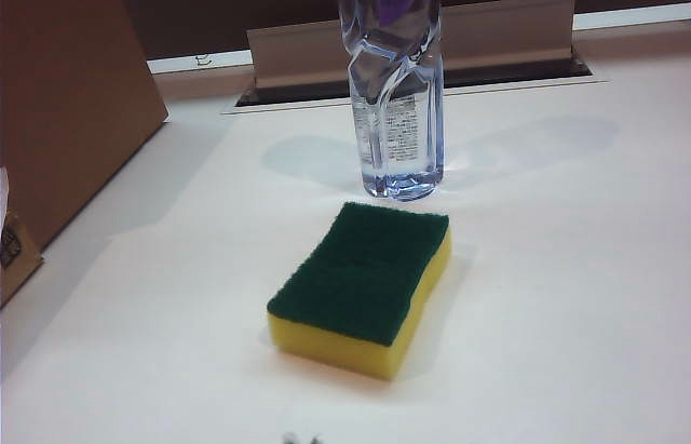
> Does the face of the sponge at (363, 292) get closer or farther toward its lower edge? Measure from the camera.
Closer.
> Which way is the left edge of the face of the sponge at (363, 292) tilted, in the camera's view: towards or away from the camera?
Away.
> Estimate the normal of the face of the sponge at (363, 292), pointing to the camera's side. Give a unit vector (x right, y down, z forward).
[-0.13, -0.80, -0.58]
